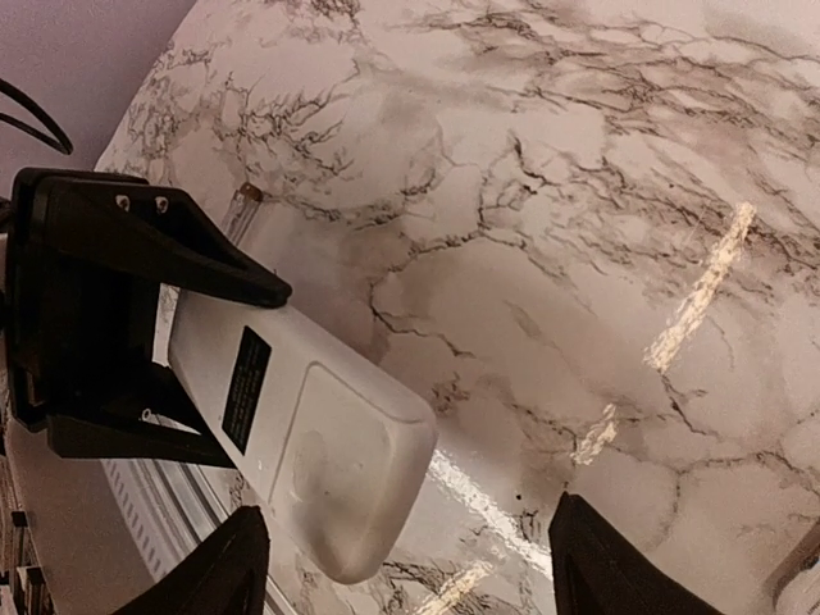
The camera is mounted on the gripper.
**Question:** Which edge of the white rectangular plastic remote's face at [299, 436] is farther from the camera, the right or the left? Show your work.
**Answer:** Normal (right, down, forward): x=-0.62, y=-0.12, z=-0.77
Result: The left edge.

